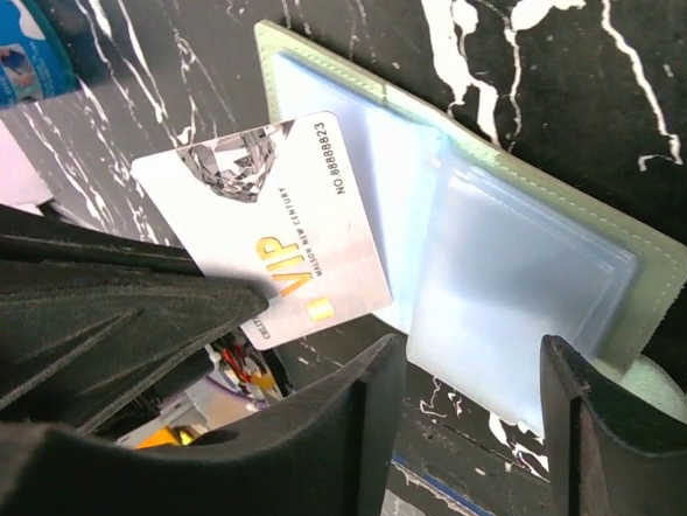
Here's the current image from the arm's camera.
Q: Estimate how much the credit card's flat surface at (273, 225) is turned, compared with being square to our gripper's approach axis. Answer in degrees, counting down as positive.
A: -4
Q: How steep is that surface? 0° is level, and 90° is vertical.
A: 60°
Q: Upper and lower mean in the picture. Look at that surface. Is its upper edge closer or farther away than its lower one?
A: Closer
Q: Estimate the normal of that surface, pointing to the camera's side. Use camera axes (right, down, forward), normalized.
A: x=0.21, y=0.61, z=-0.76
